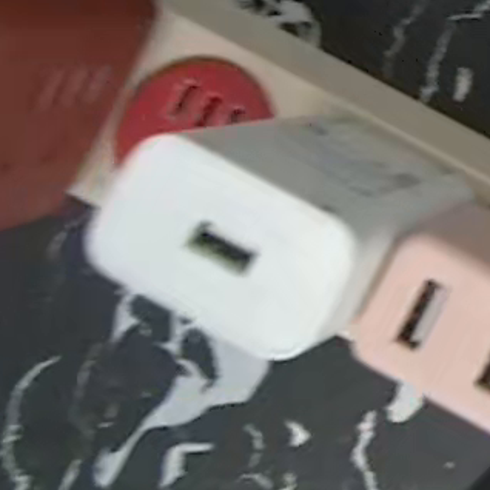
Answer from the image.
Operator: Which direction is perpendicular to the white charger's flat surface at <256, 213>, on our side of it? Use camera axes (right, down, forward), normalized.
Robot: [-0.50, 0.16, -0.85]
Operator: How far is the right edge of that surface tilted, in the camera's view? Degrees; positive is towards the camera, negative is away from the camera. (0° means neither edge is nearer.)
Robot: 30
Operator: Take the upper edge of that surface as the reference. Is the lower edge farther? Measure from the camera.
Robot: Yes
